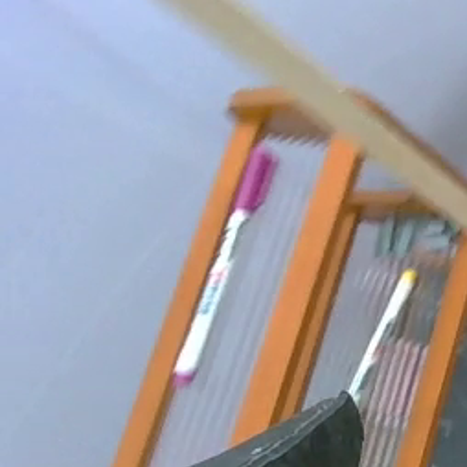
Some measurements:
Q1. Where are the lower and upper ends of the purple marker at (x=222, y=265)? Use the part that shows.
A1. (x=179, y=385) and (x=265, y=149)

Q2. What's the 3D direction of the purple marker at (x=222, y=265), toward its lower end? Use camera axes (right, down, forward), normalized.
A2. x=-0.33, y=0.92, z=-0.20

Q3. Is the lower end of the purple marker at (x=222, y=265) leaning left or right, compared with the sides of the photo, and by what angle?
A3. left by 20 degrees

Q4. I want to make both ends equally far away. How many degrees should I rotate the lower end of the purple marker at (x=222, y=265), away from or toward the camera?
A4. turn it away from the camera by 9 degrees

